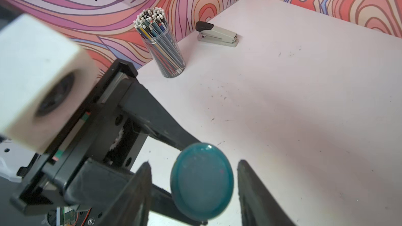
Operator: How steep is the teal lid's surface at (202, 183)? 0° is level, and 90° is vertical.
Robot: 17°
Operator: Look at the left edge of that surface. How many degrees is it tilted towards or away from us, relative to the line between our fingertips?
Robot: away by 2°
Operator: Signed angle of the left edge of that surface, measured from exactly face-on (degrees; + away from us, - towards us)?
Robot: 0
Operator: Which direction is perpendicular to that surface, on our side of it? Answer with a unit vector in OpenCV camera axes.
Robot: (-0.01, -0.35, -0.94)
